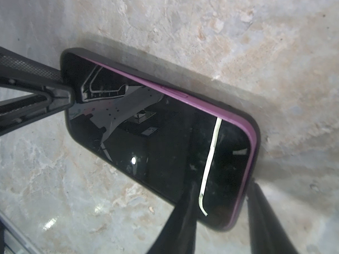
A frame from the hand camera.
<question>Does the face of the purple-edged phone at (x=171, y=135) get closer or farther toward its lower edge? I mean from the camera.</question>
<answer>farther</answer>
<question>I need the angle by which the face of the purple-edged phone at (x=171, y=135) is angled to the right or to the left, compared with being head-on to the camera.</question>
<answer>39 degrees to the left</answer>
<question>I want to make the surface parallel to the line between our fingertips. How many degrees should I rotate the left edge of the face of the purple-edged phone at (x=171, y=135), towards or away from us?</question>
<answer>turn it 22 degrees towards us</answer>
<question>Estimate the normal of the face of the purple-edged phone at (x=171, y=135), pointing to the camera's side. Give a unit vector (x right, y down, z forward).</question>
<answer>[-0.59, 0.36, -0.72]</answer>
